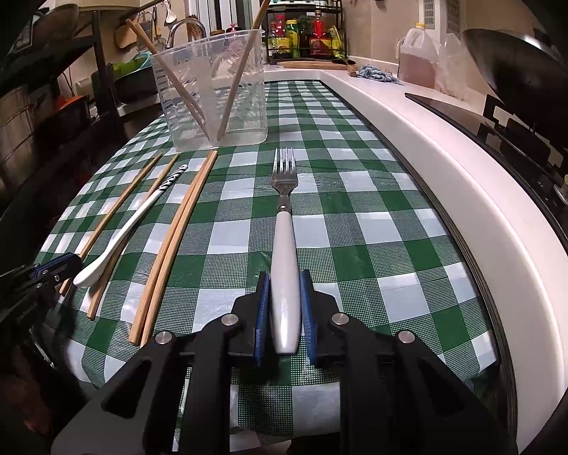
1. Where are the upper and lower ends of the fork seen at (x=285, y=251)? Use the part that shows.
(x=284, y=148) and (x=285, y=353)
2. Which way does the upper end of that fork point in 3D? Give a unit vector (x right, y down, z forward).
(0.00, -0.68, 0.73)
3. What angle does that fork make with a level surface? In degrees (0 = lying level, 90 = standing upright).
3°
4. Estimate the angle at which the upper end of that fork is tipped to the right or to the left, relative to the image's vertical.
0°
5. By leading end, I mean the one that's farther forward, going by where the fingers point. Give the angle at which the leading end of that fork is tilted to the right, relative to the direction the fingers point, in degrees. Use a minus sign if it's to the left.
0
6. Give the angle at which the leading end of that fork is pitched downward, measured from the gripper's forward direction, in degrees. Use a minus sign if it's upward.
-28
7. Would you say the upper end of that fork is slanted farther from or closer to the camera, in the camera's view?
Farther from the camera
